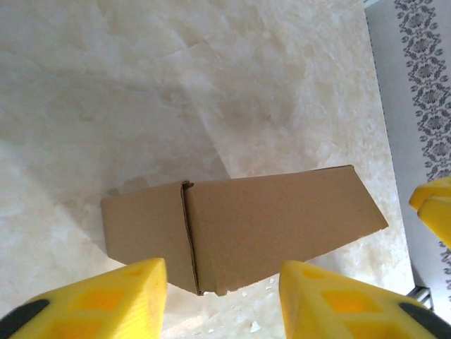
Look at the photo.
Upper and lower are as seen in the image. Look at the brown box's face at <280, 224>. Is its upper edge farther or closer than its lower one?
farther
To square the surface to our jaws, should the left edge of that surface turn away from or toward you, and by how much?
turn it 29 degrees away from me
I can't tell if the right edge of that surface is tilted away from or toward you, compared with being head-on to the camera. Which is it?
away
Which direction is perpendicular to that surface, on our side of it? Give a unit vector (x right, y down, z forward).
[0.50, -0.44, -0.75]
